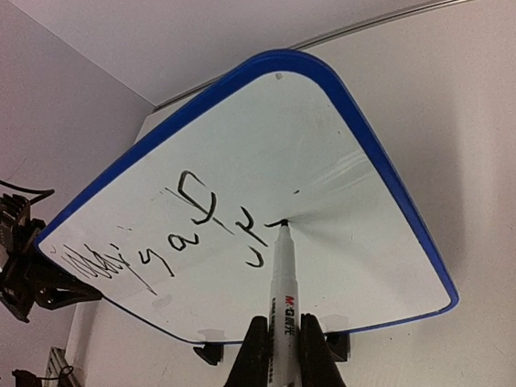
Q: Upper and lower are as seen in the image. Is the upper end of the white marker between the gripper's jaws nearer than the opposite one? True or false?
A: False
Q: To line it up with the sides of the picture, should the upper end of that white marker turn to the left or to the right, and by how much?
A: 0°
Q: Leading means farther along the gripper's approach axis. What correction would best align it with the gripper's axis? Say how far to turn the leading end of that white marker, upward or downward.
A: Turn it 7° up
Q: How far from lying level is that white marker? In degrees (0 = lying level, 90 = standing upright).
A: 29°
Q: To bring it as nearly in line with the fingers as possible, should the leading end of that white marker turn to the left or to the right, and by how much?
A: 0°
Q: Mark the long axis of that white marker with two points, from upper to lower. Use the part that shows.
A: column 284, row 220 and column 285, row 386
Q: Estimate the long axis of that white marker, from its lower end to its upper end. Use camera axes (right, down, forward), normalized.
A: [0.08, -0.40, 0.91]
